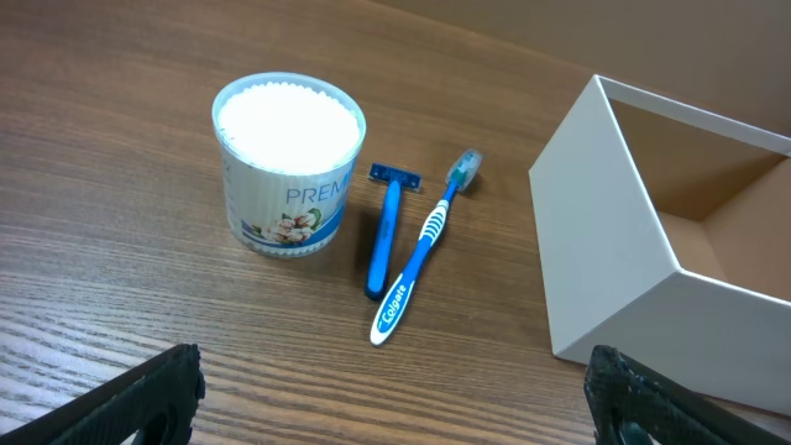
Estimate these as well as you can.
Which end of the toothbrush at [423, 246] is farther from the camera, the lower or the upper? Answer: upper
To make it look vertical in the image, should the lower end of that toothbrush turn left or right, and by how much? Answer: turn it 27 deg right
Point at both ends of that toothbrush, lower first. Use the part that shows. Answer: [374, 345] and [472, 149]
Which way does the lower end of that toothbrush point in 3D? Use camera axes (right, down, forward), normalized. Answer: x=-0.39, y=0.64, z=-0.66
